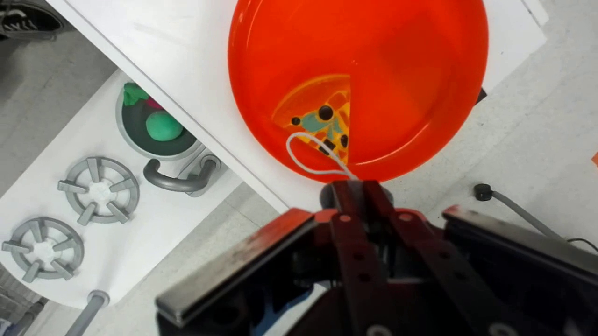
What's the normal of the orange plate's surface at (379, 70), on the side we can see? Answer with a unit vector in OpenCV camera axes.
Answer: x=0.03, y=0.24, z=-0.97
